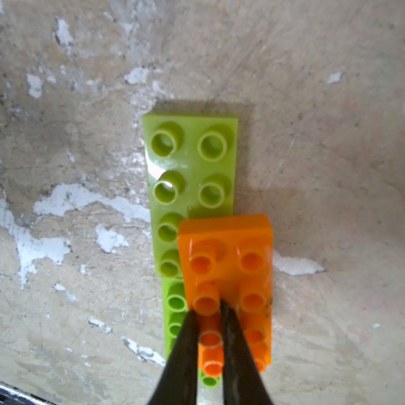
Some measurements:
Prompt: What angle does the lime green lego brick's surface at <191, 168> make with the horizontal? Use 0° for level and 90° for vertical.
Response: 3°

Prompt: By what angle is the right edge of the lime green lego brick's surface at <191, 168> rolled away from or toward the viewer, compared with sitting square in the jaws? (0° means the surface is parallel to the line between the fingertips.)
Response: 3° toward

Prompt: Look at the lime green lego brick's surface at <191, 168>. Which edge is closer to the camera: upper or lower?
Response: upper

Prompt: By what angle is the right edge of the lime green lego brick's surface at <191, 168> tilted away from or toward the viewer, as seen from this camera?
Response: 8° toward

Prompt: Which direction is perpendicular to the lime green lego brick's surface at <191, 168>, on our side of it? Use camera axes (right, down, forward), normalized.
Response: (-0.09, 0.44, -0.89)

